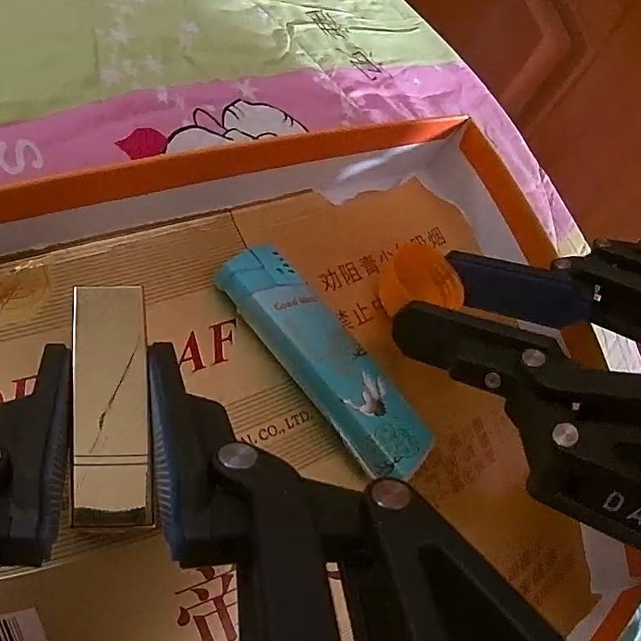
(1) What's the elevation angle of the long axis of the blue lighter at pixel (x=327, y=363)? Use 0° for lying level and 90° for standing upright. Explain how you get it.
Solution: Ends: lower (x=414, y=475); upper (x=236, y=252)
Axis, upper to lower (right, down, forward): [0.65, 0.76, -0.06]
Up: [0.45, -0.39, -0.80]
Result: 3°
